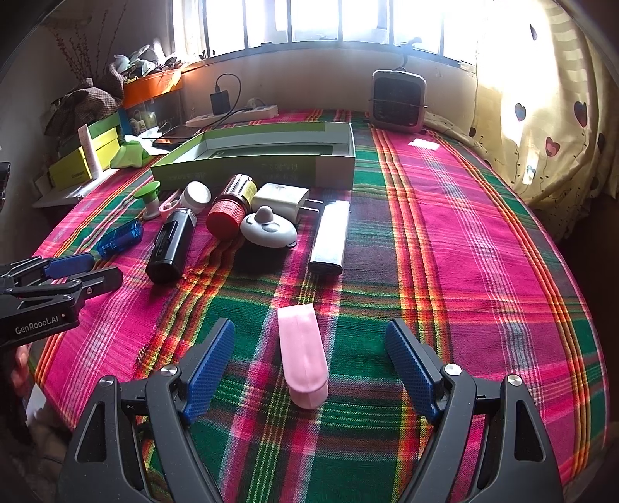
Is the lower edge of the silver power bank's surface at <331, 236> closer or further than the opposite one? closer
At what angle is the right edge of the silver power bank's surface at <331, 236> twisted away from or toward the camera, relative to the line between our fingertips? toward the camera by 2 degrees
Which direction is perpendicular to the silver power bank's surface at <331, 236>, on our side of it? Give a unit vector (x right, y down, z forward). (-0.02, -0.72, -0.69)
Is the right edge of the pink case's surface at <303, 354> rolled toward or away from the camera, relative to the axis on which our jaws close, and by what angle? toward the camera by 4 degrees
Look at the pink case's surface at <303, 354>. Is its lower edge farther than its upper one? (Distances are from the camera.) no
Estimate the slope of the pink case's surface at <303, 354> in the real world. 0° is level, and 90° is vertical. 6 degrees
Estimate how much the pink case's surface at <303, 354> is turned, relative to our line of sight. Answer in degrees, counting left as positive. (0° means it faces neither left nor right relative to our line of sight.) 5
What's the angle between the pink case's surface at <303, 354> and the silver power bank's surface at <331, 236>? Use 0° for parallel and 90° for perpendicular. 7 degrees
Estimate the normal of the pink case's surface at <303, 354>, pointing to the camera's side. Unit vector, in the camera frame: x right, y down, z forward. (-0.06, -0.79, -0.61)
